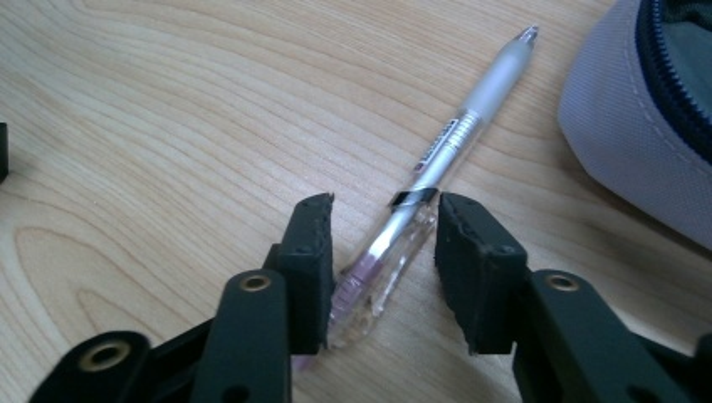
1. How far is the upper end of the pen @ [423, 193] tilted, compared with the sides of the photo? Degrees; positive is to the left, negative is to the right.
-33
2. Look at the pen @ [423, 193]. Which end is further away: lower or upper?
upper
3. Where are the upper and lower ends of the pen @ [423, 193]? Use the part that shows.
[530, 24] and [326, 344]
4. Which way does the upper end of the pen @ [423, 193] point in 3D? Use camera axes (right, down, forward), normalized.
(0.55, -0.79, 0.27)
